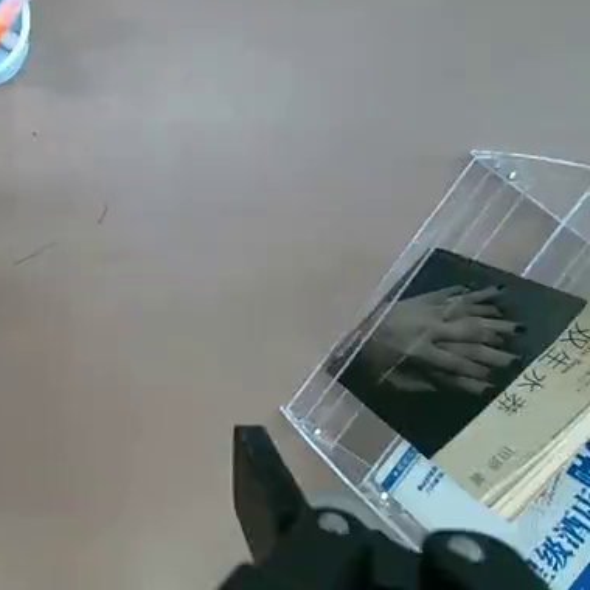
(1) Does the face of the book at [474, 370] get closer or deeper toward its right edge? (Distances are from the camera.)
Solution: closer
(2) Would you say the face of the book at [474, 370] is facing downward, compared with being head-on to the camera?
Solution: no
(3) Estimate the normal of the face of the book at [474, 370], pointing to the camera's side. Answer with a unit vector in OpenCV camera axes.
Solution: [-0.61, -0.58, -0.54]
